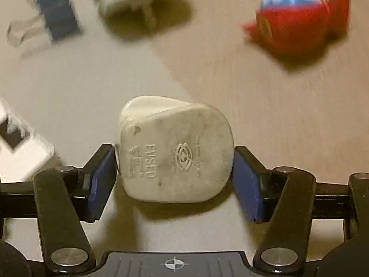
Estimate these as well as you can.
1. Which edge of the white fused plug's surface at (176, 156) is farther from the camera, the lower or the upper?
the lower edge
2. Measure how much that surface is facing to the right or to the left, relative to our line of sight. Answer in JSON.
{"direction": "right", "degrees": 5}
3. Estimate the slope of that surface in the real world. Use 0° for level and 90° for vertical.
47°
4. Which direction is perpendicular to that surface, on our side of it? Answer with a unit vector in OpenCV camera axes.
x=0.10, y=0.23, z=-0.97
